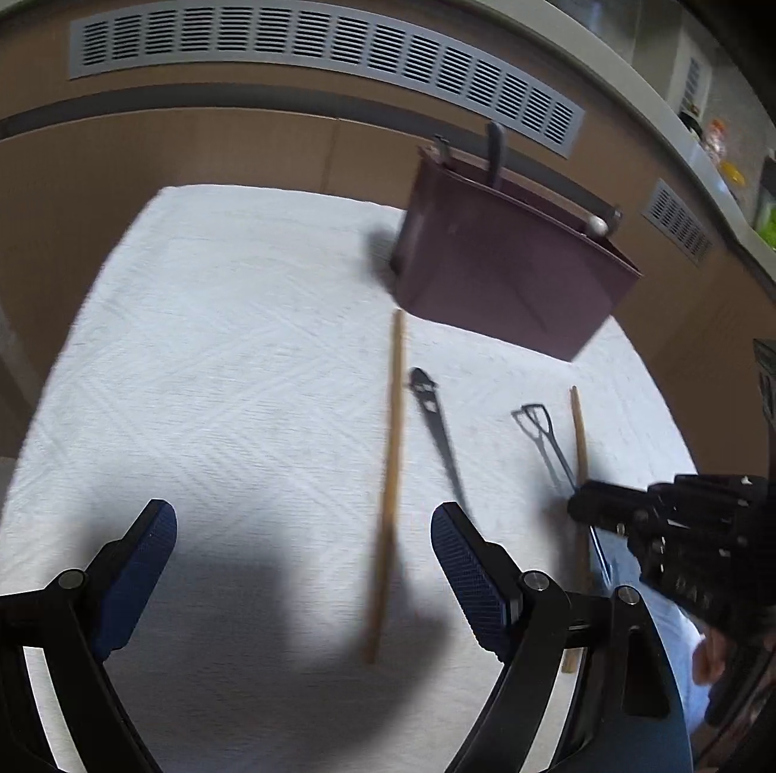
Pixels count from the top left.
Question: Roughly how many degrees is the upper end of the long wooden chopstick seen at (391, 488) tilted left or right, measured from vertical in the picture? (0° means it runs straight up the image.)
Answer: right by 5 degrees

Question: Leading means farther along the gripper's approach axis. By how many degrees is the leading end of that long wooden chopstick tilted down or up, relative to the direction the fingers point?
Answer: up by 36 degrees

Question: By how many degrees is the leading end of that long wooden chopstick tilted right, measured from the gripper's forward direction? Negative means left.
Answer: 14

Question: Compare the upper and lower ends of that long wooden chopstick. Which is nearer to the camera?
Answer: lower

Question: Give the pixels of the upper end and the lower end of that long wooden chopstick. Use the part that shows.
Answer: (398, 310) and (368, 663)

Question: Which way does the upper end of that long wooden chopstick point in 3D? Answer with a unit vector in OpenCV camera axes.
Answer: [0.04, -0.74, 0.67]

